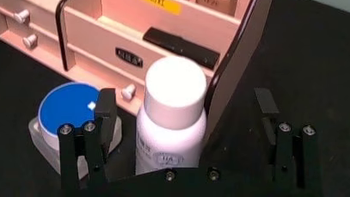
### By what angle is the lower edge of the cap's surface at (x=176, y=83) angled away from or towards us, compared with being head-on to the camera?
35° towards.

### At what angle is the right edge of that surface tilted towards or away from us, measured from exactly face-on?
5° away.

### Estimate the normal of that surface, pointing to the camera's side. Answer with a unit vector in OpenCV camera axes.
(0.07, -0.54, -0.84)

